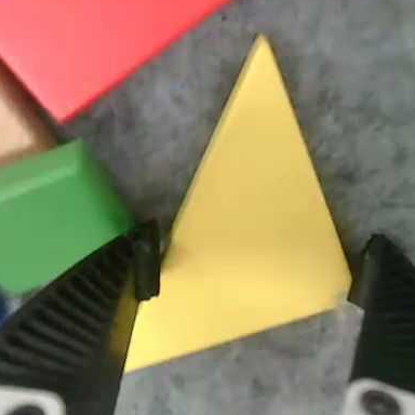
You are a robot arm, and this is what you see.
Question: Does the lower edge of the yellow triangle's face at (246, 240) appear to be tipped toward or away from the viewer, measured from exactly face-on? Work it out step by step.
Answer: Normal (right, down, forward): x=0.01, y=0.53, z=-0.85
Result: Away

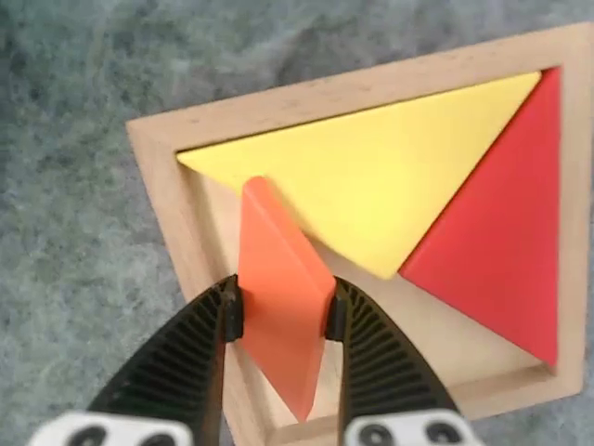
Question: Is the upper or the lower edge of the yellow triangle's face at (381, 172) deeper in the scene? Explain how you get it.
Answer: Normal (right, down, forward): x=0.10, y=0.31, z=-0.94
Result: Lower

